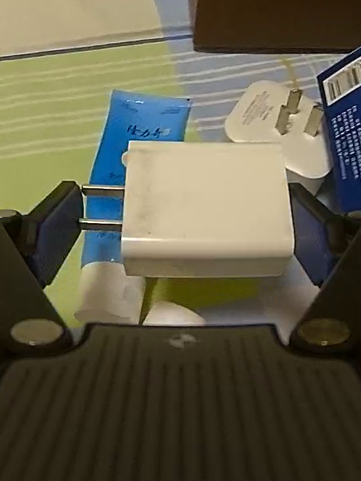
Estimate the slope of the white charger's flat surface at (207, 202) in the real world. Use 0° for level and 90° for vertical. 6 degrees
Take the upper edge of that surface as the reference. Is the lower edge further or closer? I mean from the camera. Closer
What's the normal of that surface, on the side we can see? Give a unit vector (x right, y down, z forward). x=-0.03, y=-0.38, z=-0.92
